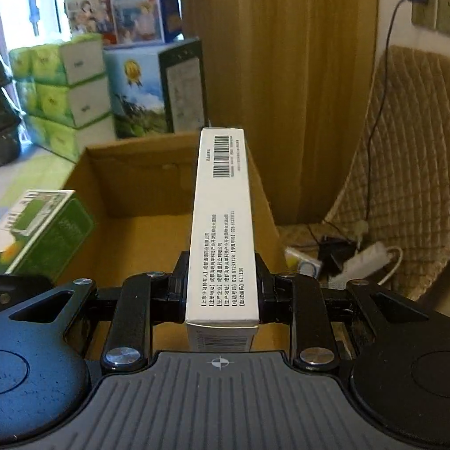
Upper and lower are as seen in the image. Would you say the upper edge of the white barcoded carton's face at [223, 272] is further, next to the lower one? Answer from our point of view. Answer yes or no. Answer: yes
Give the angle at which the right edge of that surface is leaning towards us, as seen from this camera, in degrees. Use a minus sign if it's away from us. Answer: 3
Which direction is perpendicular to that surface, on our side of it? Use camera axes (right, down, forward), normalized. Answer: [-0.04, -0.76, -0.65]
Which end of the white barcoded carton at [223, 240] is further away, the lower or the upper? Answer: the upper end
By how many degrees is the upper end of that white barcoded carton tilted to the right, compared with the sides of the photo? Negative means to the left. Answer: -2
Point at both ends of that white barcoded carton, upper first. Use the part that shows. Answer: [219, 128] and [226, 351]
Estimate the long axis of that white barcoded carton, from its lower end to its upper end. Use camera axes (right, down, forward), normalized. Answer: [-0.03, -0.69, 0.73]
